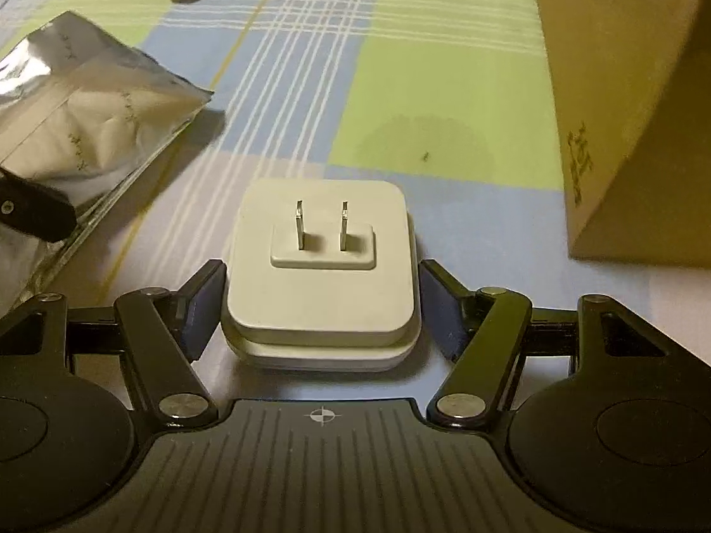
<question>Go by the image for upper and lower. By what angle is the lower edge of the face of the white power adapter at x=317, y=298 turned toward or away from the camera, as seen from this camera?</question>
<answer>24° toward</answer>
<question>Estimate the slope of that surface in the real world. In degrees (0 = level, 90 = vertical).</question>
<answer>5°</answer>
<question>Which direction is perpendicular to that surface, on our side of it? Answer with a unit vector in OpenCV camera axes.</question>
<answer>x=0.03, y=-0.47, z=-0.88</answer>
